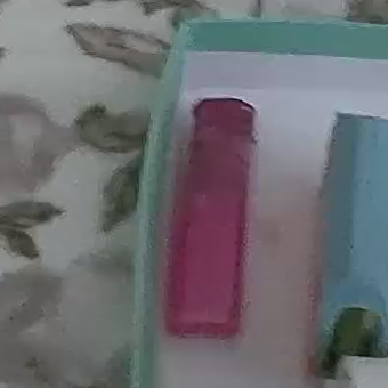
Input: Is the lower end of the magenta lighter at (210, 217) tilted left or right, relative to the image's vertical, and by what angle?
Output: 7 deg left.
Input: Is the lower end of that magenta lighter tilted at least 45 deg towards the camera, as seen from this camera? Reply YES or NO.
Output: NO
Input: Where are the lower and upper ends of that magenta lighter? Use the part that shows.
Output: (197, 338) and (227, 97)
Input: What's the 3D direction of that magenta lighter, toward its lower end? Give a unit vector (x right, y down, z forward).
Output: (-0.11, 0.83, -0.55)
